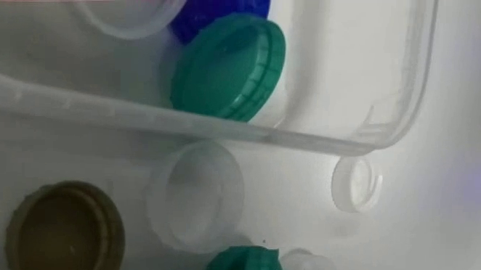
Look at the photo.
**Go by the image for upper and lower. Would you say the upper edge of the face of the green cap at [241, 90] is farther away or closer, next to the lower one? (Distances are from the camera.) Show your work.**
Normal (right, down, forward): [0.51, 0.21, -0.83]
Result: closer

